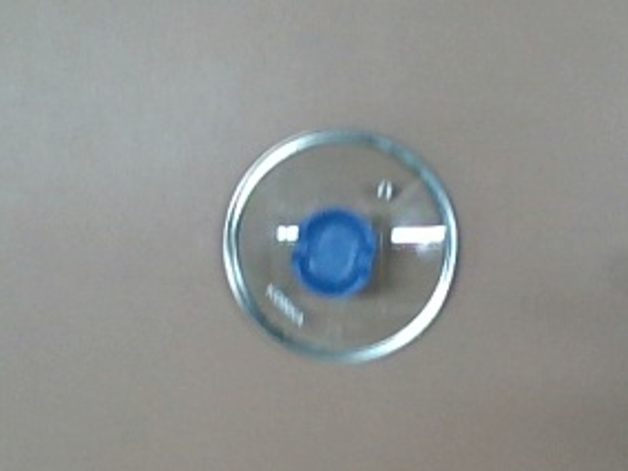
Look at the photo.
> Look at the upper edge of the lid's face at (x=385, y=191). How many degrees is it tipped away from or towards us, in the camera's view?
0°
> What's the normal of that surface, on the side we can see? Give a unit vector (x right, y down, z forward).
(-0.11, 0.04, -0.99)
